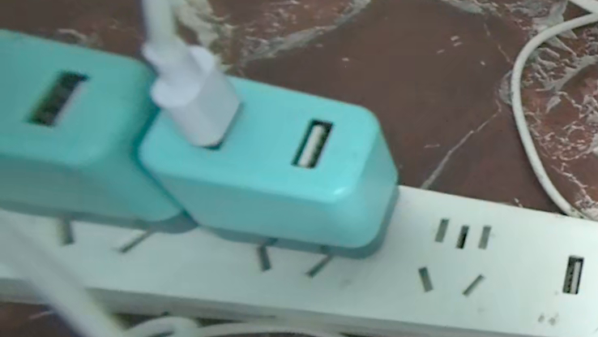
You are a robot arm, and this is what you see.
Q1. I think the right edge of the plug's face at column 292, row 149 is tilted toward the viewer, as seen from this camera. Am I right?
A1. yes

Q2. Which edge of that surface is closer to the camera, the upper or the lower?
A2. the lower edge

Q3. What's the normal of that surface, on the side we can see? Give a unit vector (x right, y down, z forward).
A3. x=-0.18, y=-0.39, z=-0.90

